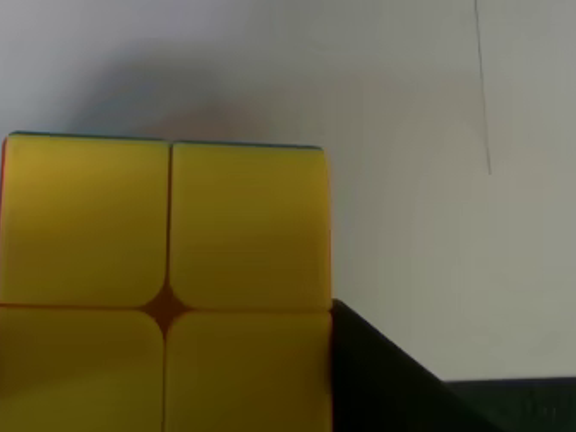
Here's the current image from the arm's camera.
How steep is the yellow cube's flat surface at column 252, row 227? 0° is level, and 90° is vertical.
3°

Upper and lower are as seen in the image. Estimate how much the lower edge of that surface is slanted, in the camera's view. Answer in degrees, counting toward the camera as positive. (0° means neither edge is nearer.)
1

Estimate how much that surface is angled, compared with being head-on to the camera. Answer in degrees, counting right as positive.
15

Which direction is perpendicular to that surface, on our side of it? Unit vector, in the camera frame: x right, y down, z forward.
[0.31, -0.04, -0.95]

